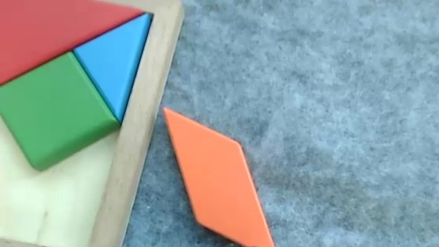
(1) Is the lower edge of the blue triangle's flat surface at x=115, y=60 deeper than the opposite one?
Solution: No
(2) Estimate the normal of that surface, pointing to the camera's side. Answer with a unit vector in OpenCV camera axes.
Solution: (-0.02, -0.38, -0.93)
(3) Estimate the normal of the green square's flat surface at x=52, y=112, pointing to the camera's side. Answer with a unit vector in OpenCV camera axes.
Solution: (-0.03, -0.37, -0.93)
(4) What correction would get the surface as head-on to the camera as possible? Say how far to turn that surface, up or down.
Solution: Turn it 24 degrees down
